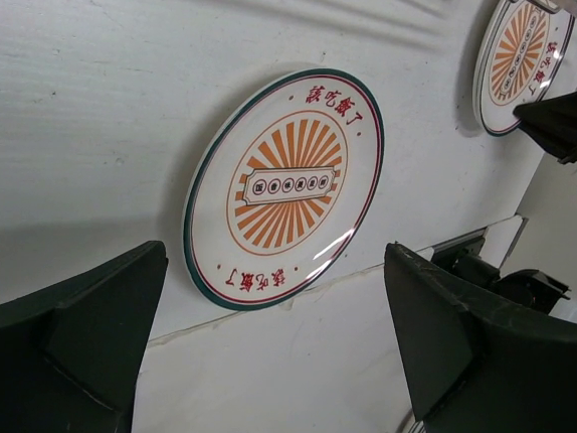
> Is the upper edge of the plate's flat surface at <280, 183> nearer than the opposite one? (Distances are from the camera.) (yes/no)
yes
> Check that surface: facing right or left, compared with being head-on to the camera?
right
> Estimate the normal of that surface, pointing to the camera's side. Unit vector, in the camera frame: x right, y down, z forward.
x=0.62, y=0.46, z=-0.63
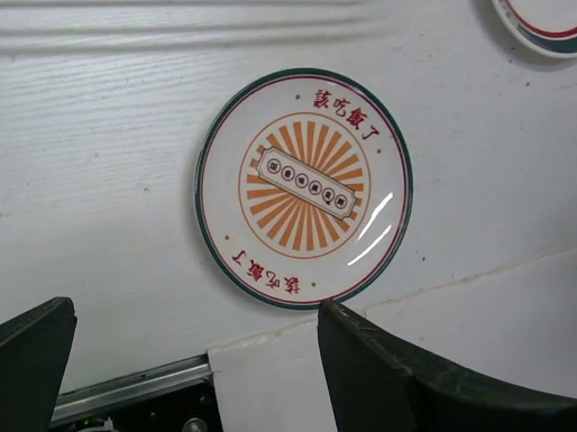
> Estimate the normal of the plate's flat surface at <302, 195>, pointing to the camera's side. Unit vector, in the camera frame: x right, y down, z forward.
x=0.42, y=0.01, z=-0.91
